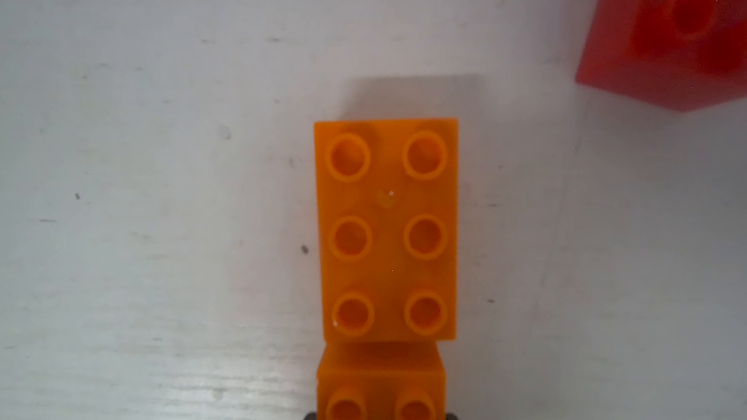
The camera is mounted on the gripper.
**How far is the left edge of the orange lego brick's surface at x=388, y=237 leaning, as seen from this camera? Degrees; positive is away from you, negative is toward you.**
-3

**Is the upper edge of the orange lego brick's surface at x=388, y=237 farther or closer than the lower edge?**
Closer

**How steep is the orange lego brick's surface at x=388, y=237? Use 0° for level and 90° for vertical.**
0 degrees

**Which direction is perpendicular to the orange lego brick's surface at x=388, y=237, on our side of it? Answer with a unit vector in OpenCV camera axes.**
[0.00, 0.08, -1.00]

